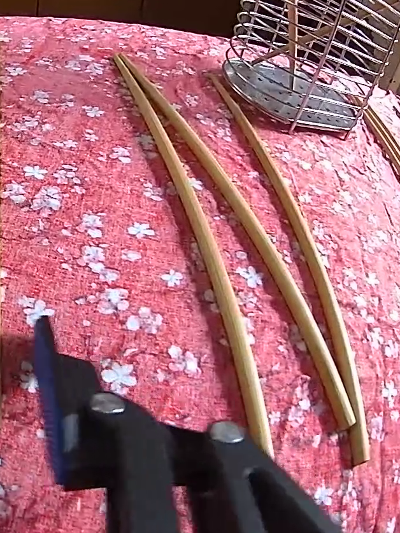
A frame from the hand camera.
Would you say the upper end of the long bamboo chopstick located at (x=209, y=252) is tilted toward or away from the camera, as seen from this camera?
Away from the camera.

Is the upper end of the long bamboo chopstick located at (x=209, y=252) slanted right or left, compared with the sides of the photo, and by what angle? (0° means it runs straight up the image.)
20° left.

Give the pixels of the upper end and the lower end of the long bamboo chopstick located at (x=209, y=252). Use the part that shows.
(x=117, y=56) and (x=265, y=459)

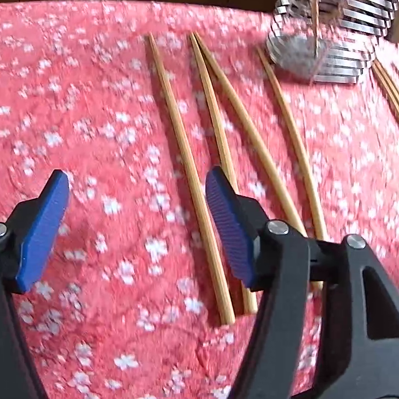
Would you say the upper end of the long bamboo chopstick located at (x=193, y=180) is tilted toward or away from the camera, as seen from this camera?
Away from the camera.

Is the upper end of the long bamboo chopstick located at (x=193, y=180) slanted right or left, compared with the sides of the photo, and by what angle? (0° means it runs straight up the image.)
16° left.

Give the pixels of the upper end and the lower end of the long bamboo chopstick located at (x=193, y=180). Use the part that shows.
(x=149, y=35) and (x=230, y=324)

